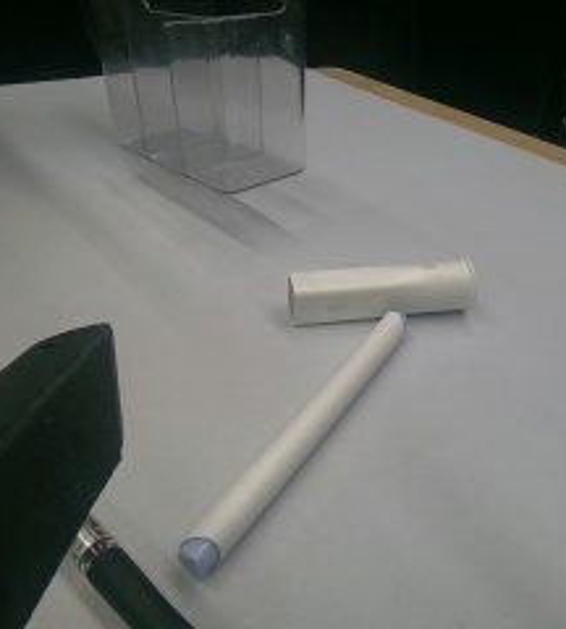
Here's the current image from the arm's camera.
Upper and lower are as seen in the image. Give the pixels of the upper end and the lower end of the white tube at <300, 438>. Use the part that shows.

<404, 317> and <187, 570>

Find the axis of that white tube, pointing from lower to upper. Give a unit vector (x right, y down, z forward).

[0.55, -0.46, 0.70]

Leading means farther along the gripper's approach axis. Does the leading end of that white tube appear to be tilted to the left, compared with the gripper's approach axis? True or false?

false

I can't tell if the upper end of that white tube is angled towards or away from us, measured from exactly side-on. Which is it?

away

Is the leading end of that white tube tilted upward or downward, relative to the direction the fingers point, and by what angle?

16° up

